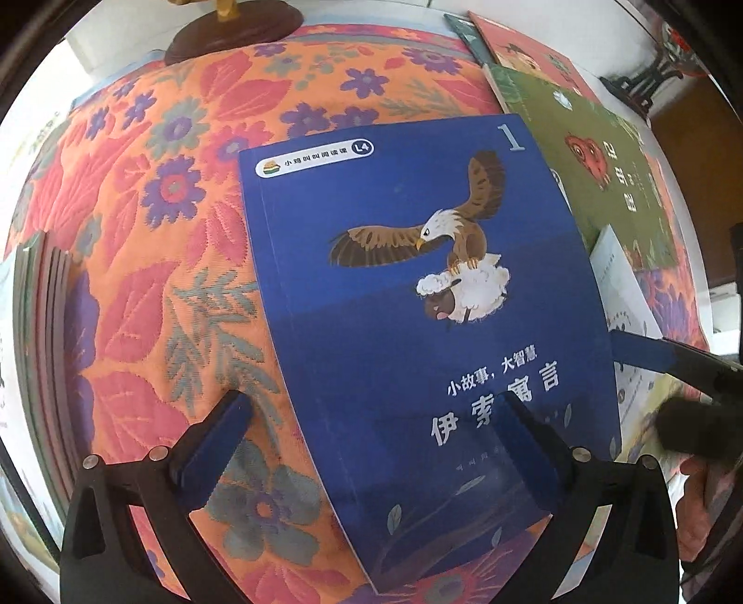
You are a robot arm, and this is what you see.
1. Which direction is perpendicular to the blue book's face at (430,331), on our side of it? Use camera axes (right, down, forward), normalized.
[0.08, -0.16, -0.98]
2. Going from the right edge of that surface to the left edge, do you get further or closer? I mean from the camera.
Closer.
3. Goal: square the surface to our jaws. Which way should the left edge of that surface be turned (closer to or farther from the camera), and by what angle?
Turn it 3° farther from the camera.
